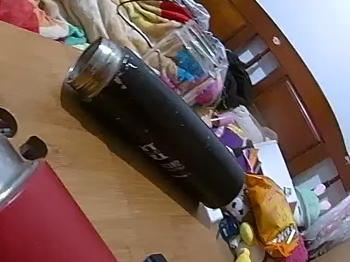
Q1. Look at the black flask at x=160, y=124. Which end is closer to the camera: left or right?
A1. left

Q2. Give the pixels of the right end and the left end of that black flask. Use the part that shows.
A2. x=234, y=198 and x=78, y=57

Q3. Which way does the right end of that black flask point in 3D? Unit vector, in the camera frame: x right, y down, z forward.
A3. (0.63, 0.57, 0.53)

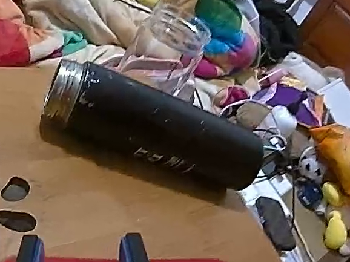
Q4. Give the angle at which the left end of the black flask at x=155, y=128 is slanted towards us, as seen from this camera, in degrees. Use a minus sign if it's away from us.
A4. 23

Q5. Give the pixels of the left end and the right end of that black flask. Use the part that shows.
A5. x=47, y=89 and x=261, y=170

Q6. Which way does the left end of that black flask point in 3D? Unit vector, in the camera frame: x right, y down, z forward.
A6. (-0.85, -0.32, -0.41)

